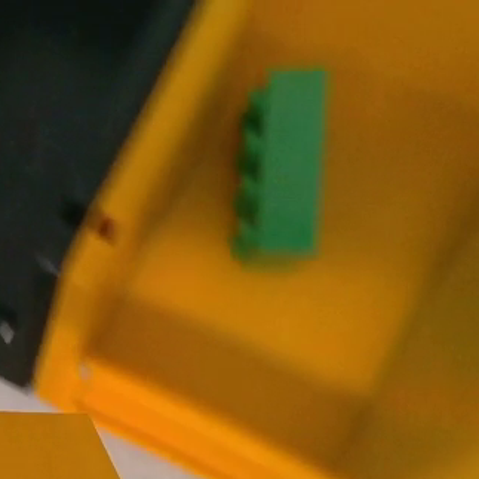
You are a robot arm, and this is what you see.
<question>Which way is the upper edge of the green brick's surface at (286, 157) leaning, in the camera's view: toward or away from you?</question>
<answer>Away</answer>
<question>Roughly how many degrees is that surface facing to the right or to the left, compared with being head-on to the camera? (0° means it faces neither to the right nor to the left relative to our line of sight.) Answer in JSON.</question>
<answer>{"direction": "right", "degrees": 14}</answer>
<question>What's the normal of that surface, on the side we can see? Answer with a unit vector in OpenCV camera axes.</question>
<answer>(0.17, -0.20, -0.96)</answer>
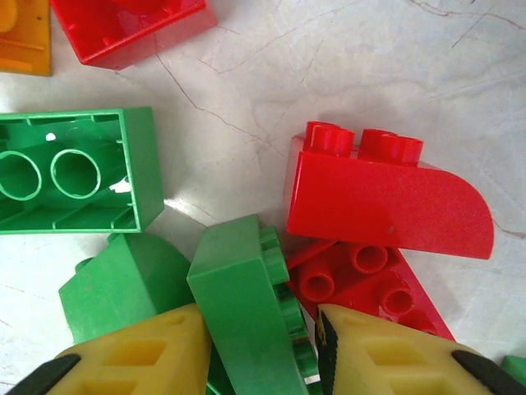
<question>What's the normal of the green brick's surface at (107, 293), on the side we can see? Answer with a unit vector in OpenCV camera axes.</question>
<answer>(-0.38, -0.14, -0.91)</answer>
